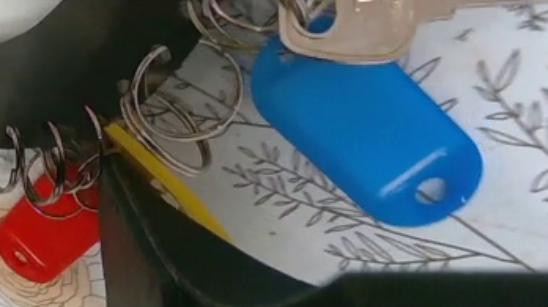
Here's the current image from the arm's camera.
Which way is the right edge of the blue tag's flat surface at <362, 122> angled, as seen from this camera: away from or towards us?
Away.
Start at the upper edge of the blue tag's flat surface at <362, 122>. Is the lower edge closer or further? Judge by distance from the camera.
Further.
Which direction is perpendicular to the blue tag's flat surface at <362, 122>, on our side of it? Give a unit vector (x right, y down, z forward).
(0.07, 0.35, -0.93)
